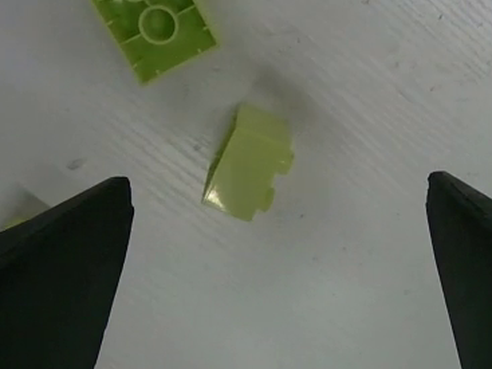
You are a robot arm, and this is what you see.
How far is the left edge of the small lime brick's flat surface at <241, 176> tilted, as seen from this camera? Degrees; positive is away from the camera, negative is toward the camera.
-3
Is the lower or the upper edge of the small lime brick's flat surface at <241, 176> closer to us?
upper
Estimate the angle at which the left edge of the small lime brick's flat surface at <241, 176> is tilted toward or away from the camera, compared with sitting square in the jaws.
toward by 8°
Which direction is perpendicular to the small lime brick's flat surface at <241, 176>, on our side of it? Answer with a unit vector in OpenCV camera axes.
[0.05, 0.39, -0.92]
